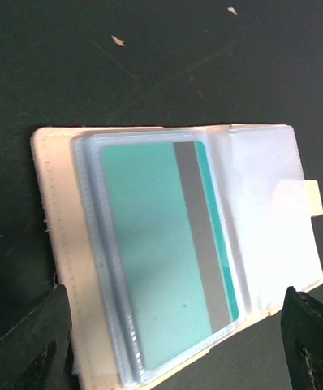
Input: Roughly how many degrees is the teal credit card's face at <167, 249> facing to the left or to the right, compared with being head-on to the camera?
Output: to the right by 35 deg
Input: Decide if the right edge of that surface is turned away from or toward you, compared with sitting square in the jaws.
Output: away from me
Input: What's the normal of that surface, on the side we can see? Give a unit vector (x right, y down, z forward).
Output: [0.56, -0.14, -0.82]
